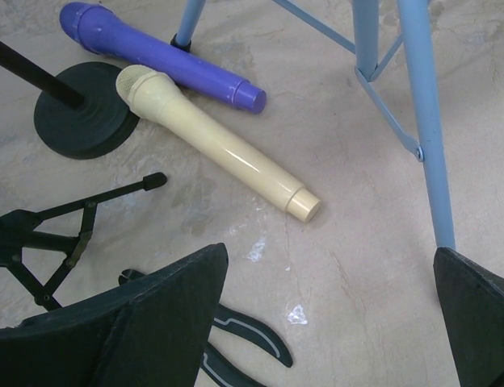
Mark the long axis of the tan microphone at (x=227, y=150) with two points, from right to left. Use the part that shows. (x=314, y=214) and (x=120, y=72)
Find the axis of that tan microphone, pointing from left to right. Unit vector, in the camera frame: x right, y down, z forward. [0.74, 0.57, -0.34]
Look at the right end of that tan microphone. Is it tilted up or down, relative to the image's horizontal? Down.
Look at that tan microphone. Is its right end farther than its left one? No.
